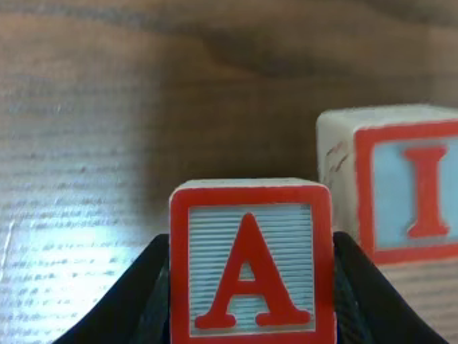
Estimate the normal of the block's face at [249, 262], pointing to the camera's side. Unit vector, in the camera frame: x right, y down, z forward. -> x=0.07, y=0.01, z=-1.00
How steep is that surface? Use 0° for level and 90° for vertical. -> 12°.
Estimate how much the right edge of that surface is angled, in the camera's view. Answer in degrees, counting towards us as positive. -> -7
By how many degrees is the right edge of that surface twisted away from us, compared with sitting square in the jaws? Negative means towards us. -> 6
